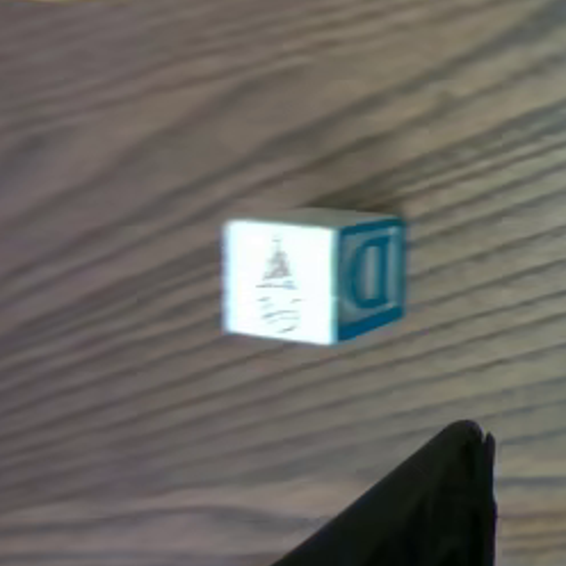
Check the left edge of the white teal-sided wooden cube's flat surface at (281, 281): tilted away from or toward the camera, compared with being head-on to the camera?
away
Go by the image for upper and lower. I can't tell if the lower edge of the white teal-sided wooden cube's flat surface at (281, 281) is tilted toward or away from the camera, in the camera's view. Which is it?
away
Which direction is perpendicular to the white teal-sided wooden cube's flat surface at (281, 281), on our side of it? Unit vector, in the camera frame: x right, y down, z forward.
(-0.65, 0.18, -0.74)
